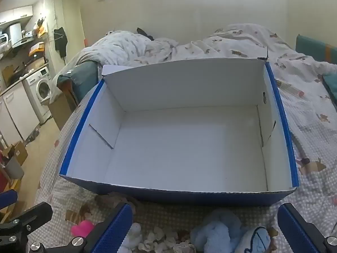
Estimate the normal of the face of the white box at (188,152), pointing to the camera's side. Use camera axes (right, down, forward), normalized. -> [-0.28, -0.59, -0.76]
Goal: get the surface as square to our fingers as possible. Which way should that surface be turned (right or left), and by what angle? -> Turn it right by 8 degrees.
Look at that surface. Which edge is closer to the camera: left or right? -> The right edge.
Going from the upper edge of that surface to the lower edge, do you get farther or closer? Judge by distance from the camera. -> Closer.
